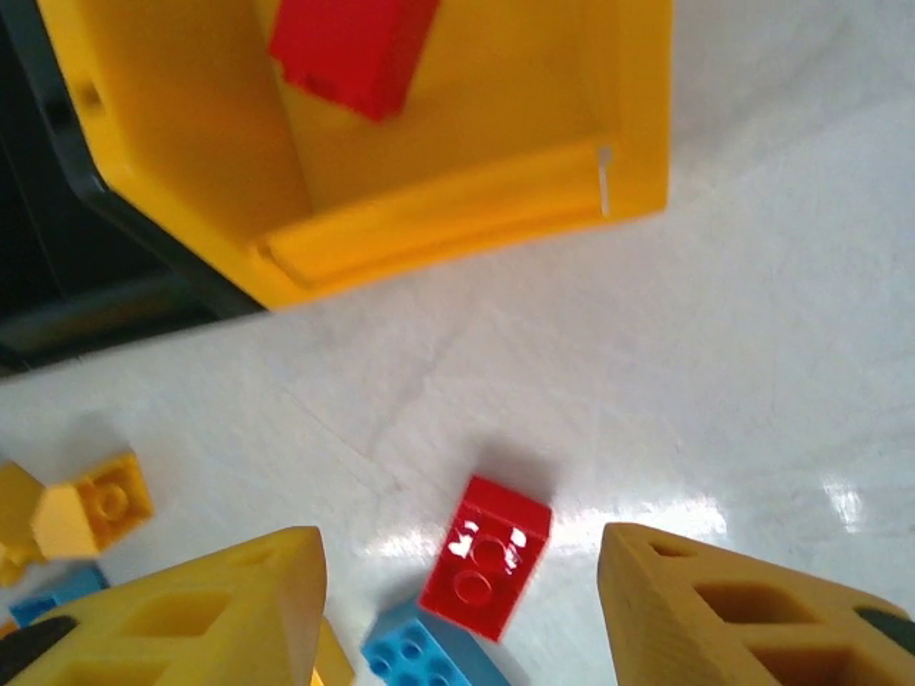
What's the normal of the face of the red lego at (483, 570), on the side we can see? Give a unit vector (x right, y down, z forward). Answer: (-0.24, 0.21, -0.95)
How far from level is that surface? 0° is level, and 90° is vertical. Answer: 2 degrees.
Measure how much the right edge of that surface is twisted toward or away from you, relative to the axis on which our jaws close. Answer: Toward me by 14 degrees.
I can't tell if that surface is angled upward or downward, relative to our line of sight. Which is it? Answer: Downward.
